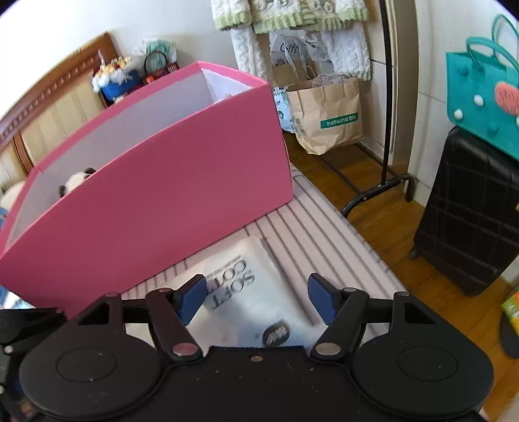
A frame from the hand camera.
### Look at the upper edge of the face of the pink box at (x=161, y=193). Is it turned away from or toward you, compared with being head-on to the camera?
Toward me.

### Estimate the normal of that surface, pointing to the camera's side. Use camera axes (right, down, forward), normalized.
[0.43, 0.61, -0.67]

